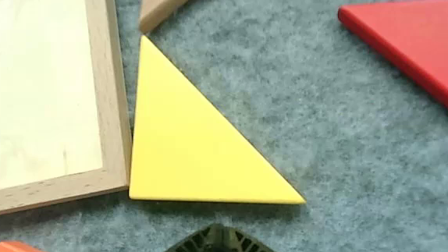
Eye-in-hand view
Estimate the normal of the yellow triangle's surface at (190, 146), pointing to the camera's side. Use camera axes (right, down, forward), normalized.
[-0.24, -0.26, -0.94]

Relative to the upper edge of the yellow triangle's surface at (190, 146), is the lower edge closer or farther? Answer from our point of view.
Closer.

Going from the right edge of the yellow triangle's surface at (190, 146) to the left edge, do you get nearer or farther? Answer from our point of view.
Farther.

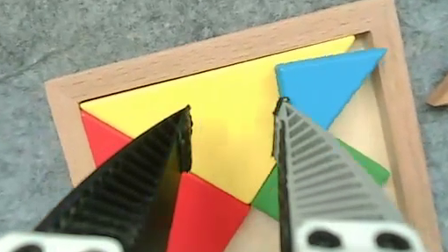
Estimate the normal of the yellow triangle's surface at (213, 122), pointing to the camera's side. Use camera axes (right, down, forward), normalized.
[0.01, 0.26, -0.97]

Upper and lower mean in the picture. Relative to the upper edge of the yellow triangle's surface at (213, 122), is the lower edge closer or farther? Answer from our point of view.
Farther.

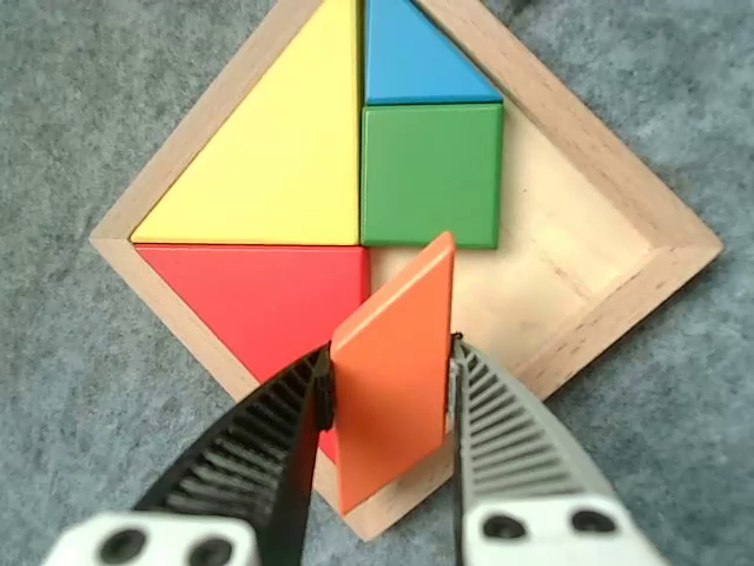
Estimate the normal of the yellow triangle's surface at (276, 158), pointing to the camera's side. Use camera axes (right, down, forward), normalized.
[-0.21, 0.10, -0.97]

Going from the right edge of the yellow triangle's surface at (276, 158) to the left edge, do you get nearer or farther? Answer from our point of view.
Farther.

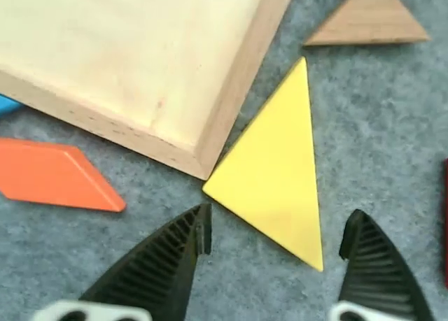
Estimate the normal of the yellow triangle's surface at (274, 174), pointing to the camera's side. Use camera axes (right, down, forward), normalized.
[-0.03, 0.27, -0.96]

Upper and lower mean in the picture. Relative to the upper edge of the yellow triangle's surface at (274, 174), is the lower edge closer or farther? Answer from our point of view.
Farther.

